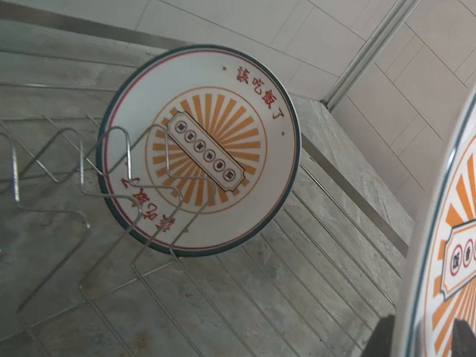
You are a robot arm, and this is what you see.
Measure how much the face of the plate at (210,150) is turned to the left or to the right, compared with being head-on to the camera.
33° to the left
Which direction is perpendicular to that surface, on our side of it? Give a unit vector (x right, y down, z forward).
x=-0.48, y=-0.03, z=-0.87
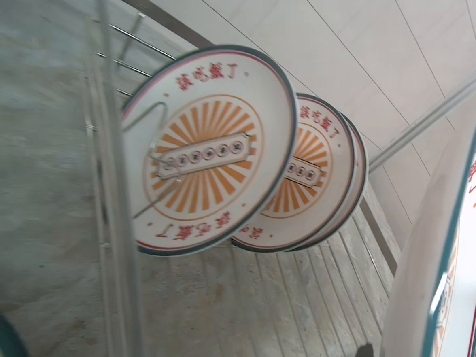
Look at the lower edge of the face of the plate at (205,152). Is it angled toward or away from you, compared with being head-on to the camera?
toward me
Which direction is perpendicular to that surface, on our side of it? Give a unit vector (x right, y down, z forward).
x=-0.55, y=-0.37, z=-0.75
